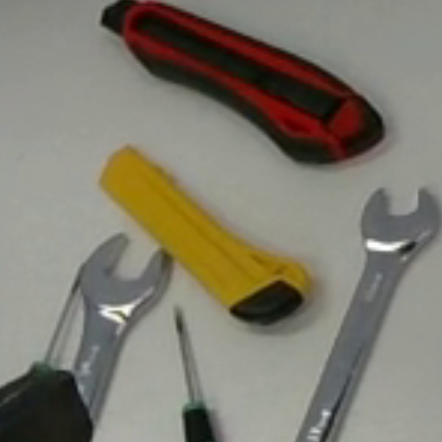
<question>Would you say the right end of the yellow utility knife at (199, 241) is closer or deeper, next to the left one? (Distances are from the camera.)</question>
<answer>closer</answer>
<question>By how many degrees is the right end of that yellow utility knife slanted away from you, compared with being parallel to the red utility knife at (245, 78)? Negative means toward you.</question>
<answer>-6</answer>
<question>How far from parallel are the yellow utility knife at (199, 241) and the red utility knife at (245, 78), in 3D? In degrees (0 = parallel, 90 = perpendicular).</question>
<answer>10°</answer>
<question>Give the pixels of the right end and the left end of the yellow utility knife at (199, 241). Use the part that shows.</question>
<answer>(289, 319) and (108, 160)</answer>
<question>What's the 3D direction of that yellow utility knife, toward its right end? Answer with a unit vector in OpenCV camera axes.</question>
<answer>[0.58, 0.49, -0.65]</answer>
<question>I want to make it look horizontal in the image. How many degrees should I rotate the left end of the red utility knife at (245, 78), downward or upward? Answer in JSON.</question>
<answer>{"turn": "down", "degrees": 27}</answer>
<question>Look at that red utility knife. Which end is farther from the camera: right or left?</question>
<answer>the left end</answer>
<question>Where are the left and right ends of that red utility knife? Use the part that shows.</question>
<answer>(105, 7) and (378, 146)</answer>
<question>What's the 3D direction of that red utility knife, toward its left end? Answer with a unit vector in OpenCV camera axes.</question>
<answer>[-0.71, -0.42, 0.56]</answer>
